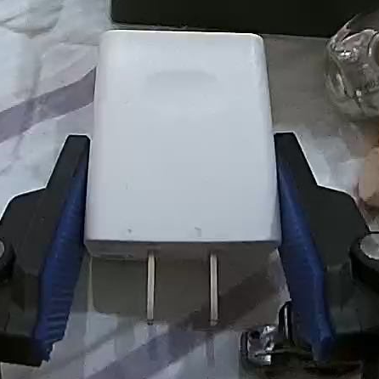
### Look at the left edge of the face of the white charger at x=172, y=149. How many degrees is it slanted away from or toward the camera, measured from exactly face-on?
toward the camera by 2°

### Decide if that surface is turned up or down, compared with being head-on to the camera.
up

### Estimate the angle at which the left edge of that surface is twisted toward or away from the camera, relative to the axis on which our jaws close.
toward the camera by 1°

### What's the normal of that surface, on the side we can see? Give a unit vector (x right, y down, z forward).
[0.05, -0.34, -0.94]

